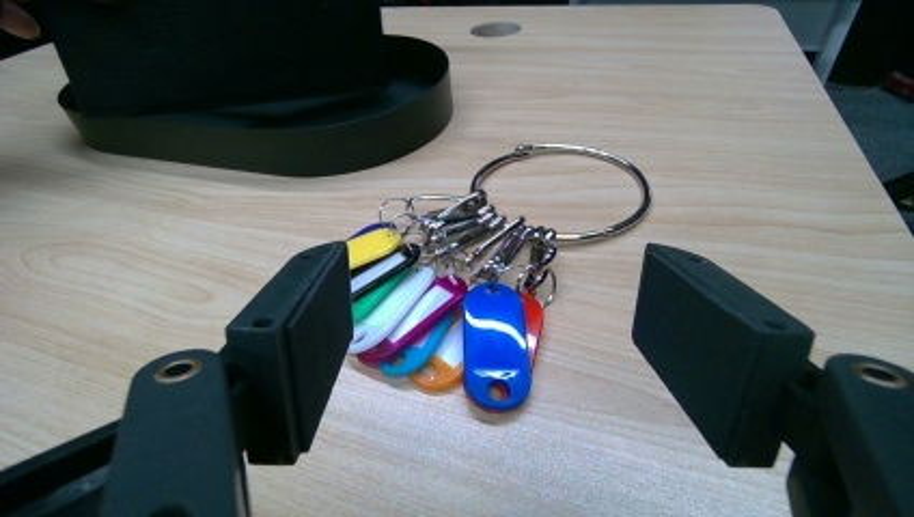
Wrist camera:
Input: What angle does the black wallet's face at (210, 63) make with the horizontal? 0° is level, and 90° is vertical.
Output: 89 degrees
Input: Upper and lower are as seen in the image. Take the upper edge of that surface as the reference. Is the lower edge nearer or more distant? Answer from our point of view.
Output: more distant
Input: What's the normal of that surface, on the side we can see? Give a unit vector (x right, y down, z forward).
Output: (0.14, 0.65, -0.74)
